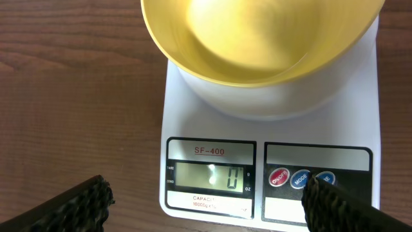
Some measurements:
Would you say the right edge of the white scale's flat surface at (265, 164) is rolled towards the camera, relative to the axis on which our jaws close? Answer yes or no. Yes.
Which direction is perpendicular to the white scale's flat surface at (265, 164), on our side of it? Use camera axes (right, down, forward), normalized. (-0.21, -0.04, -0.98)
